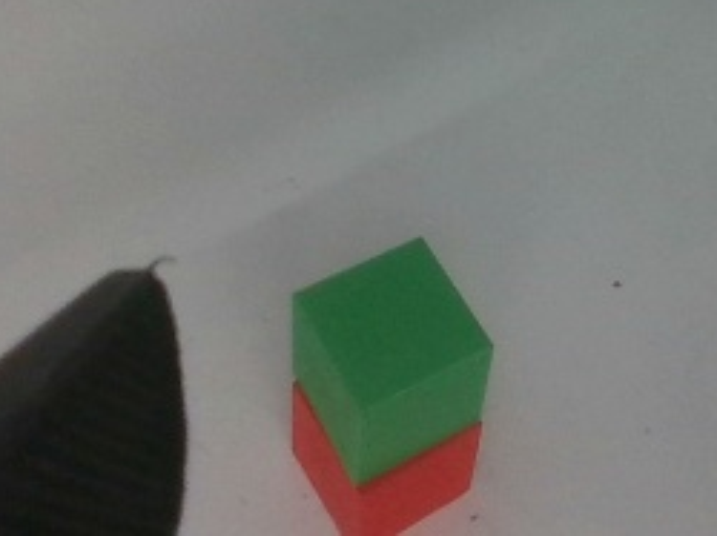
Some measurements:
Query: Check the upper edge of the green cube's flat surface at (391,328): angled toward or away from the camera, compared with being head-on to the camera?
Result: Away from the camera.
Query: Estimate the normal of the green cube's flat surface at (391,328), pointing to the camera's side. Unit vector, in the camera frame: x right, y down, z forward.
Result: (0.01, -0.58, -0.81)
